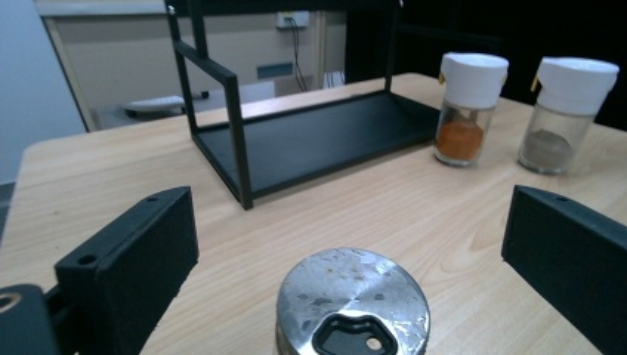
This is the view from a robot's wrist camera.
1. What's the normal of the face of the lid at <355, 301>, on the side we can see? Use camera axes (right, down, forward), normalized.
x=0.02, y=-0.85, z=-0.53
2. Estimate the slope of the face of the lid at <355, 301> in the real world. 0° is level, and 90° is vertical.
1°
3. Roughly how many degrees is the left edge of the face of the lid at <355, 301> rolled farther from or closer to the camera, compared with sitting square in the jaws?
closer by 1°
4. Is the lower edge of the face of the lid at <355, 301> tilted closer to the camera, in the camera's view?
yes
